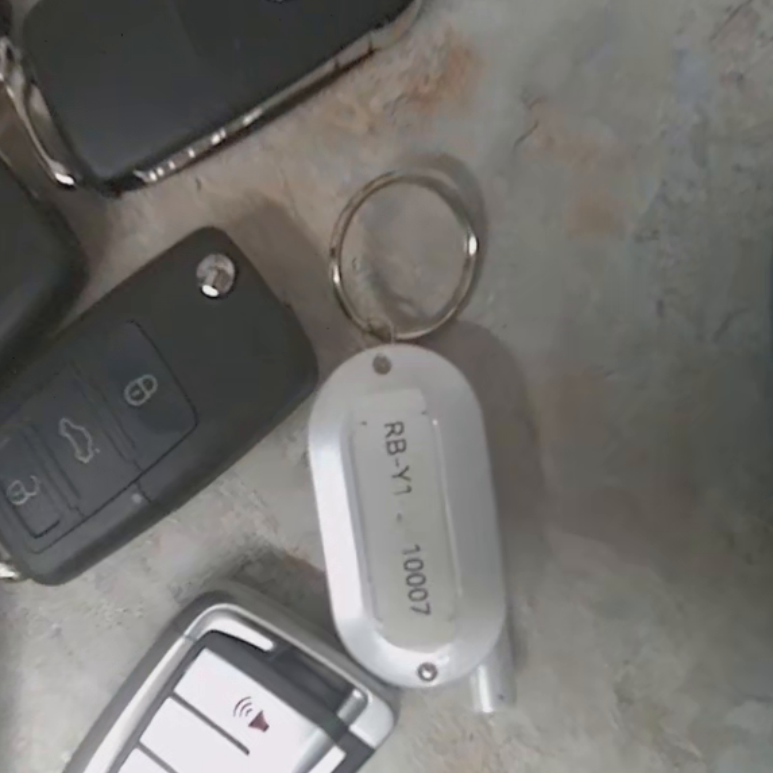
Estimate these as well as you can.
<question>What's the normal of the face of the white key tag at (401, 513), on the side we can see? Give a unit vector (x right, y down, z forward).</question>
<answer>[-0.02, -0.05, -1.00]</answer>
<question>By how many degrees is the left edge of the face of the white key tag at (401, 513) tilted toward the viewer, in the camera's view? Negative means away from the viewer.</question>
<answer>0</answer>
